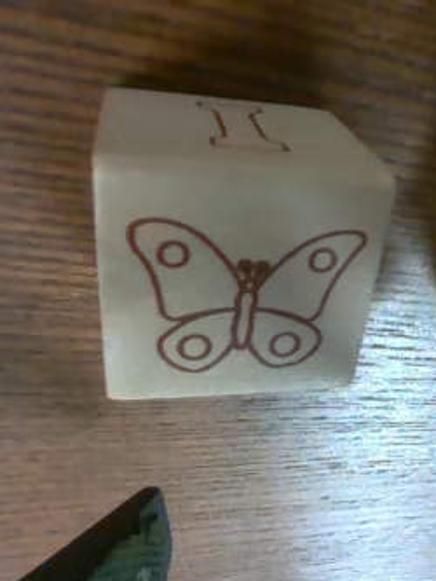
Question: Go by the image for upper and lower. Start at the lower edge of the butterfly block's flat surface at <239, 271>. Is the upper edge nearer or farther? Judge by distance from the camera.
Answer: nearer

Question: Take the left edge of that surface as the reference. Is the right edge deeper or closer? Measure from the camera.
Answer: deeper

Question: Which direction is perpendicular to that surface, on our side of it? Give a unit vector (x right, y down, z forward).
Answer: x=0.11, y=0.51, z=-0.85

